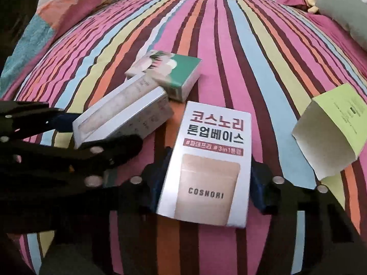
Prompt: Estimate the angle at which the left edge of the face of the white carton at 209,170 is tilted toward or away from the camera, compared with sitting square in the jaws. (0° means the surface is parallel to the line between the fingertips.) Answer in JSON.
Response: {"direction": "toward", "degrees": 4}

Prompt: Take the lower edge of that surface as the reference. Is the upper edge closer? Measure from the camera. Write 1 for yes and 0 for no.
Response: 0

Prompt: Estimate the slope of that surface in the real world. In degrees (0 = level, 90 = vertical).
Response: 2°

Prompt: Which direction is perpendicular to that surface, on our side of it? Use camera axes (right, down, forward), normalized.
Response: (-0.05, -0.45, -0.89)

